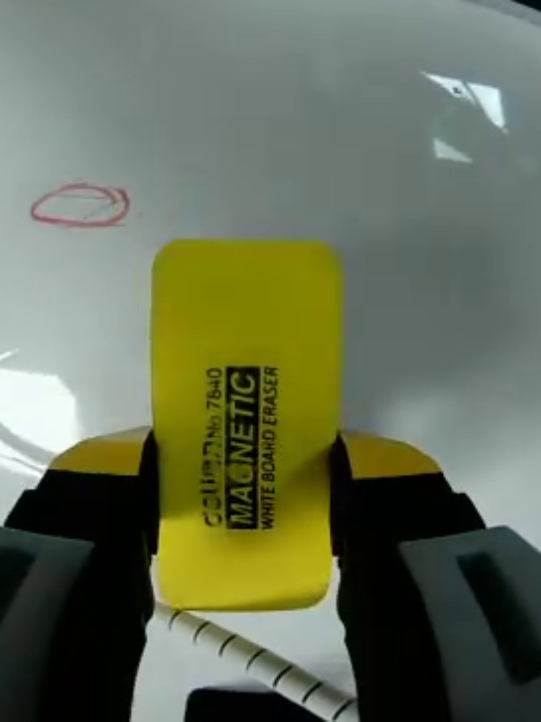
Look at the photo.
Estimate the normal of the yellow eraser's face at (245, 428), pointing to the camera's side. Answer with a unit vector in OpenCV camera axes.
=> x=0.07, y=0.04, z=-1.00
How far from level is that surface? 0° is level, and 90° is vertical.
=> 3 deg
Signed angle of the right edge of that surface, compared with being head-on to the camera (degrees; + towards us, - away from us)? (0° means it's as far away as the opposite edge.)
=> -1
